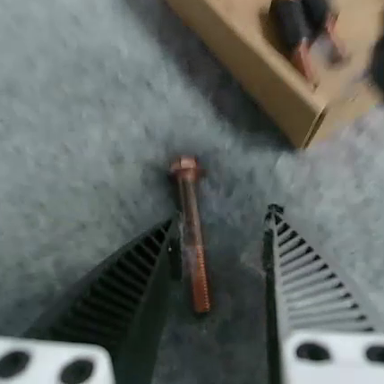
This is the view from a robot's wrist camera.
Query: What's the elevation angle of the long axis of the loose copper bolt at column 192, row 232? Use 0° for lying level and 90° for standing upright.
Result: 6 deg
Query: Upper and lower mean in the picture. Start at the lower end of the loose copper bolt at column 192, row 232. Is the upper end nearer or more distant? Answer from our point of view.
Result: More distant
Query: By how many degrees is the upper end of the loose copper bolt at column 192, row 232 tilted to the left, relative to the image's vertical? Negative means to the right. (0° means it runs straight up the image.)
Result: 7
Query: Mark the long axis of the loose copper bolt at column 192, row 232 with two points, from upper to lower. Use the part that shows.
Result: column 183, row 156 and column 202, row 313
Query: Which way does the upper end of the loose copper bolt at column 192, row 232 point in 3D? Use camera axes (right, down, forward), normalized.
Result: (-0.11, -0.93, 0.34)
